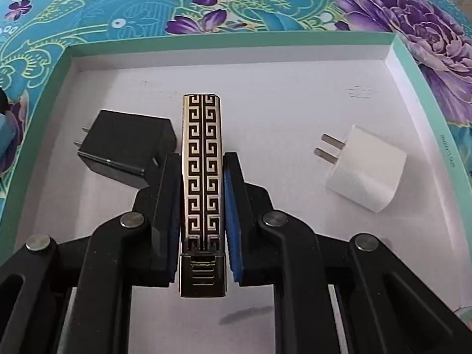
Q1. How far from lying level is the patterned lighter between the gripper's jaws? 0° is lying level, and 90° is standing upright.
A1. 12°.

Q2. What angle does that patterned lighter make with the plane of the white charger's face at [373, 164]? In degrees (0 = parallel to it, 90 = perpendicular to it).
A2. 14°.

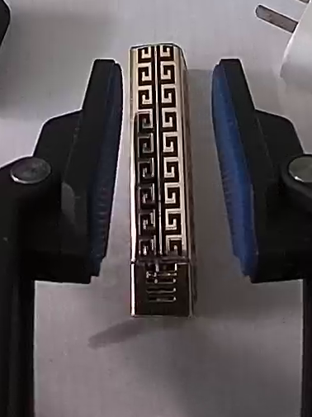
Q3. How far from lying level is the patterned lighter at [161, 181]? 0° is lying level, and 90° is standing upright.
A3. 1°.

